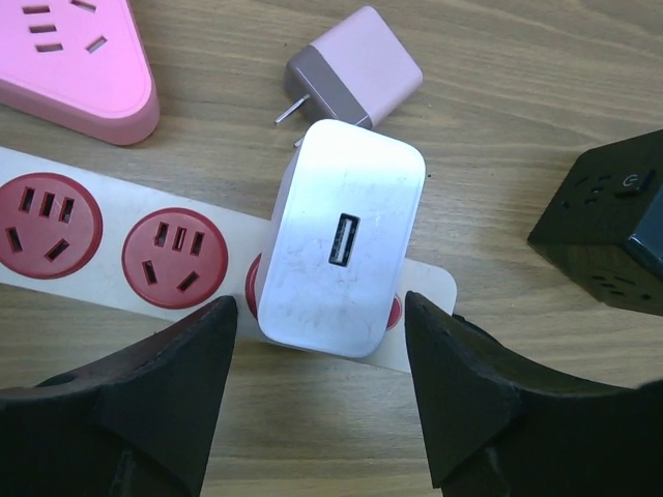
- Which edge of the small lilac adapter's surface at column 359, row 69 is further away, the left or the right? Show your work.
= Normal (right, down, forward): [0.21, -0.01, -0.98]
Result: The right edge.
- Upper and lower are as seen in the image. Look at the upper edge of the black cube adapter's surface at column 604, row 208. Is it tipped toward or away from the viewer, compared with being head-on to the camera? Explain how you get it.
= Normal (right, down, forward): [-0.82, -0.55, -0.17]
Result: Away from the viewer.
